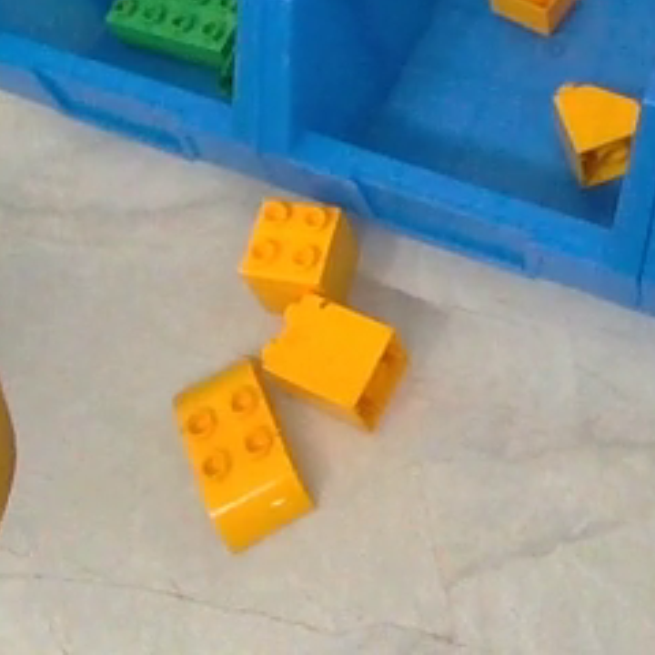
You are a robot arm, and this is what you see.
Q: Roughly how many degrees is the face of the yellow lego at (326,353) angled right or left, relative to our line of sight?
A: 15° left
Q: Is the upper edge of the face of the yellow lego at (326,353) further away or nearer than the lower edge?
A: further away
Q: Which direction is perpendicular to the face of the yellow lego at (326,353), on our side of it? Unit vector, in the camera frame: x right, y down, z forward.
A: [-0.24, -0.34, -0.91]
